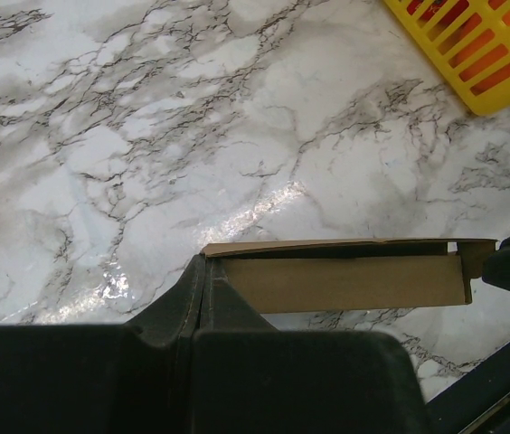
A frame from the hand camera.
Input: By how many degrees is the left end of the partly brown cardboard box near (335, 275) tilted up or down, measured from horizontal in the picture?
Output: 1 degree down.
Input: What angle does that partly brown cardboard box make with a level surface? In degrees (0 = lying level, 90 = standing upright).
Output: 2 degrees.
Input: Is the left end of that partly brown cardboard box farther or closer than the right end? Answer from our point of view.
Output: Closer.
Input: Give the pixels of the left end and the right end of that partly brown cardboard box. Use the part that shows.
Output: (202, 277) and (499, 273)
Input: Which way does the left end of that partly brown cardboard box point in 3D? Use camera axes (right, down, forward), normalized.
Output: (-0.97, -0.02, -0.26)
